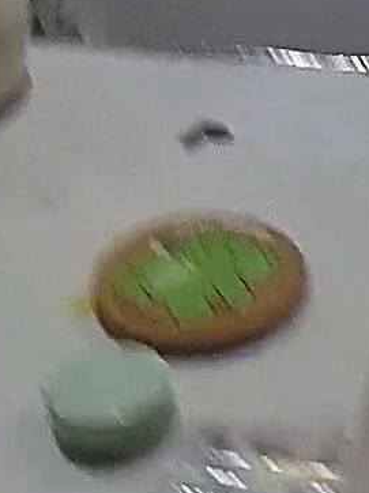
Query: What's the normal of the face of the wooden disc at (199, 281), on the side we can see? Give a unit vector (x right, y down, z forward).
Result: [-0.07, -0.85, -0.52]
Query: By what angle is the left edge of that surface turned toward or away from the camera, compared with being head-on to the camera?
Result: away by 8 deg
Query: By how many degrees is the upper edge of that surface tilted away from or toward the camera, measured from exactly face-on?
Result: away by 57 deg
